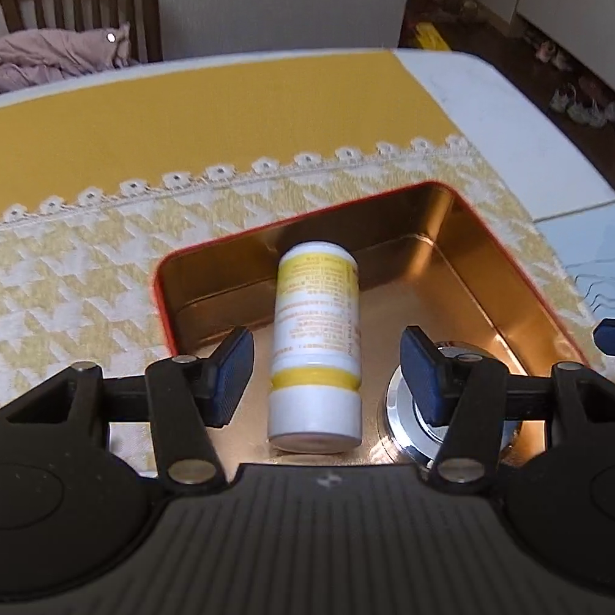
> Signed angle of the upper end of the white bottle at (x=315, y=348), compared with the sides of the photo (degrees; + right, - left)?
0
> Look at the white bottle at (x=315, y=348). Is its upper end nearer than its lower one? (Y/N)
N
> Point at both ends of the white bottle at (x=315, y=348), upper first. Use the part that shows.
(x=315, y=242) and (x=316, y=453)
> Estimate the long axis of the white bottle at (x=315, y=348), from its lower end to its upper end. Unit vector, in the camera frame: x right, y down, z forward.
x=0.01, y=-0.87, z=0.50
